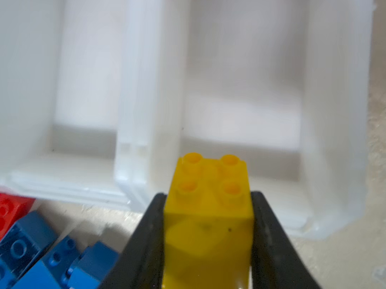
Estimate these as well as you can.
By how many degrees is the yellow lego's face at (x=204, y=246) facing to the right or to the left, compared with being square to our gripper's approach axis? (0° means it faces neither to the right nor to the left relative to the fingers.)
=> to the left by 3°
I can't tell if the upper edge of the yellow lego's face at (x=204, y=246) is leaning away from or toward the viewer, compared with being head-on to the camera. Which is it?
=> toward the viewer
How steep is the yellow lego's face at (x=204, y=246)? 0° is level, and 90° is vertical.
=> 11°
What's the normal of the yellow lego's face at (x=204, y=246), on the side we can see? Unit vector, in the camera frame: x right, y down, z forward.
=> (-0.09, 0.39, -0.92)
